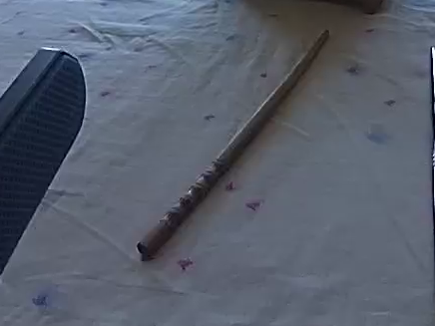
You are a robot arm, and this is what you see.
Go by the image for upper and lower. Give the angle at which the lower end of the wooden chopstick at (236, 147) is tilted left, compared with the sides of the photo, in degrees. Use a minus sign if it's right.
40

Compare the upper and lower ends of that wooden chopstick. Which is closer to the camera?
The lower end

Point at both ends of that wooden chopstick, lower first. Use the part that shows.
(141, 258) and (329, 32)

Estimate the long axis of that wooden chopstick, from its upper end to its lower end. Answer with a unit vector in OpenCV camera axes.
x=-0.48, y=0.58, z=-0.66

